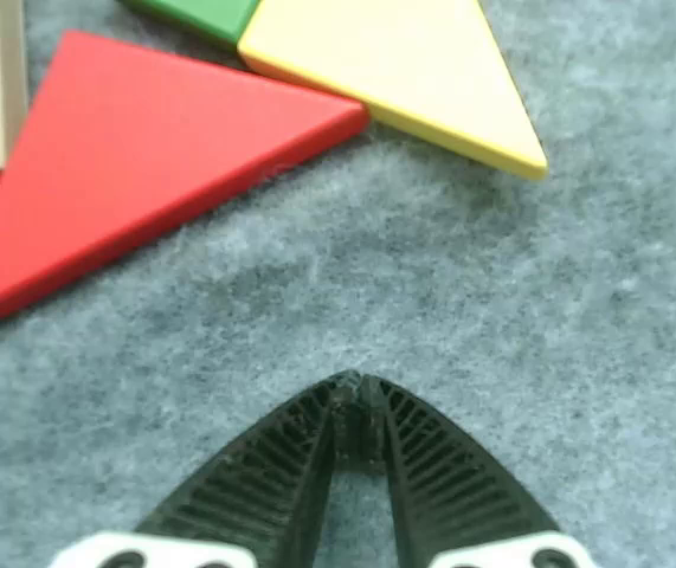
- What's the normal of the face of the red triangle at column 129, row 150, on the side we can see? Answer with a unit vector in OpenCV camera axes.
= [-0.13, -0.03, -0.99]
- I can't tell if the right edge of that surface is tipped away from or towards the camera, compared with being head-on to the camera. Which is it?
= towards
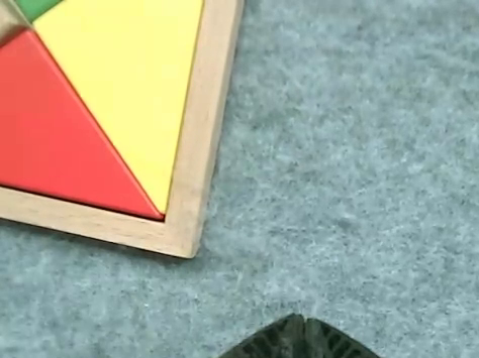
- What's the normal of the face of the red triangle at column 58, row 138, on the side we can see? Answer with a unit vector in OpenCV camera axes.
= [-0.18, 0.03, -0.98]
